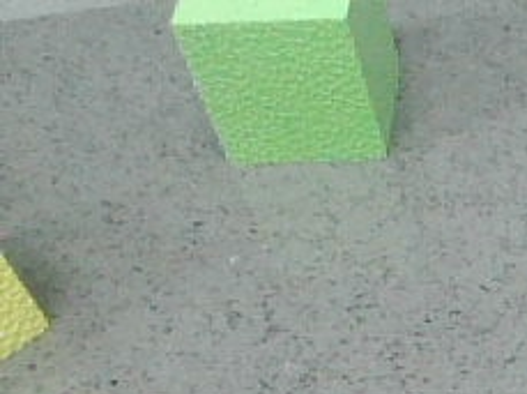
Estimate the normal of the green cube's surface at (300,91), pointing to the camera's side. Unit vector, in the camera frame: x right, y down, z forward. [-0.14, 0.67, -0.73]
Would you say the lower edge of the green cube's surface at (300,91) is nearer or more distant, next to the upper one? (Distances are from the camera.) More distant.
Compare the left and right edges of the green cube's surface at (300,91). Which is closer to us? Right.
